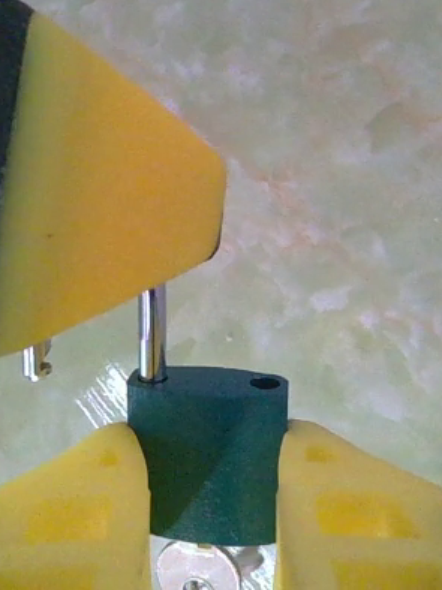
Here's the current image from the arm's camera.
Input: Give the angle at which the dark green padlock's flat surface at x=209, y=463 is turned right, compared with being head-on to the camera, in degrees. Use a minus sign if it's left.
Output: -8
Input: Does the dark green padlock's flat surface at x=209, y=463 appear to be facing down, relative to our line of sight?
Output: Yes.
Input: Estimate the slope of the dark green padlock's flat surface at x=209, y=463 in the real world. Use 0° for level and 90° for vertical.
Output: 21°.
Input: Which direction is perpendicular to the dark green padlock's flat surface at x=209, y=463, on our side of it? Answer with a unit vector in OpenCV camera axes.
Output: [-0.11, 0.16, -0.98]
